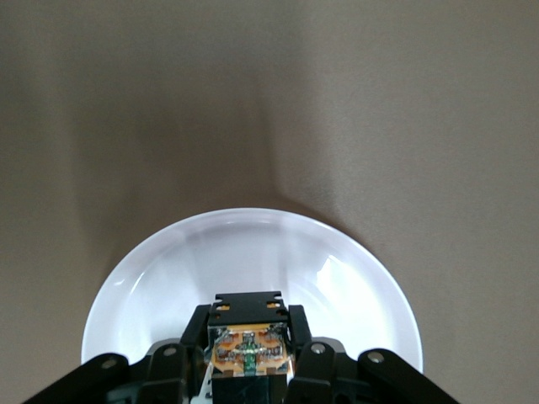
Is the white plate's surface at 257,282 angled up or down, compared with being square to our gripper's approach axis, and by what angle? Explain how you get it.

Normal (right, down, forward): (-0.02, 0.17, -0.99)
Fingers: (0.00, -0.11, 0.99)
Result: 3° down

